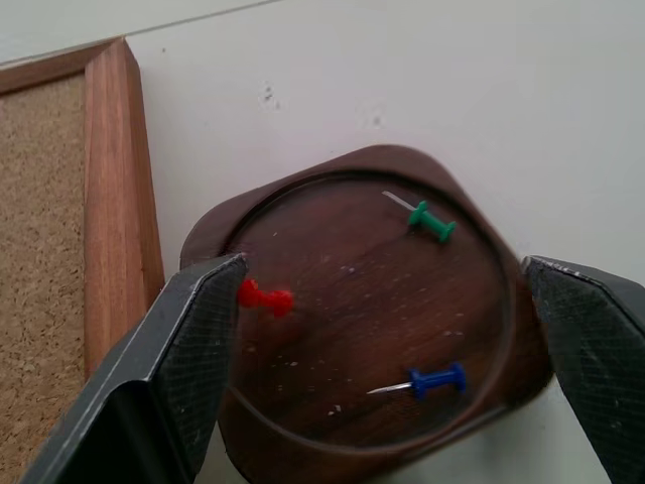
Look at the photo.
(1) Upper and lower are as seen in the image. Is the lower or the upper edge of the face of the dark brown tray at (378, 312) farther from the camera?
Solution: upper
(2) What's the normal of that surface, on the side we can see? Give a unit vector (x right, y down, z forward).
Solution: (-0.07, -0.53, -0.85)
